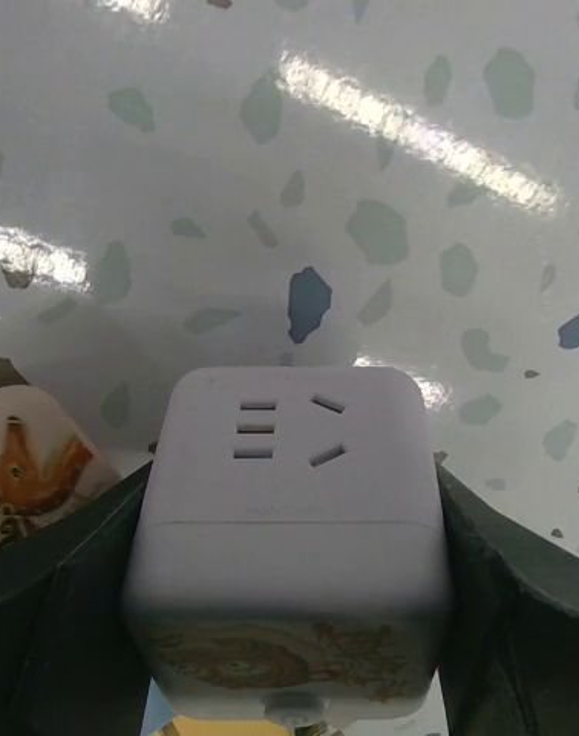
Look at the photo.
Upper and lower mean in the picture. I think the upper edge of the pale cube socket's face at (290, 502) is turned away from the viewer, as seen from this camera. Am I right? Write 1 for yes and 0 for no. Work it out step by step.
Normal (right, down, forward): [-0.05, -0.70, -0.71]
Result: 1
